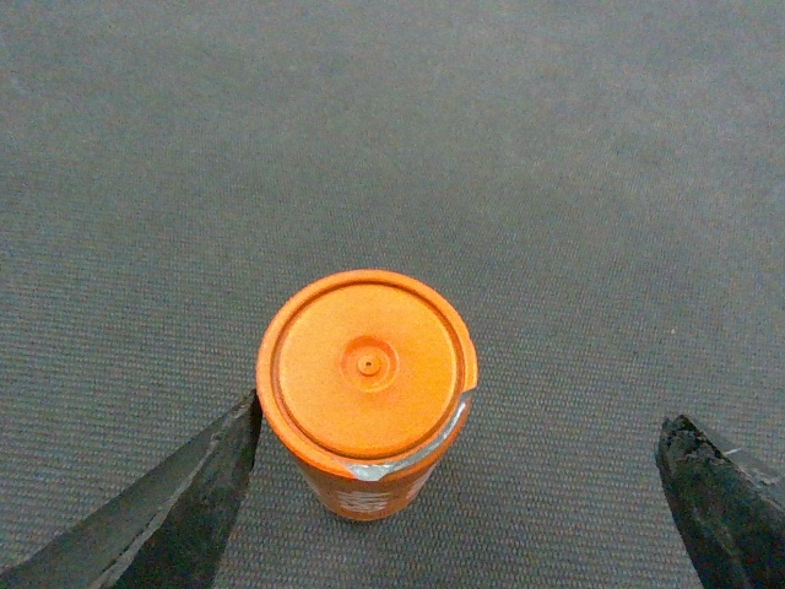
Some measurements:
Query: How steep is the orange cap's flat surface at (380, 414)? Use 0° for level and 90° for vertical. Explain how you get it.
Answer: Normal (right, down, forward): (0.05, -0.50, -0.87)
Up: (0.07, -0.55, -0.83)
Result: 4°
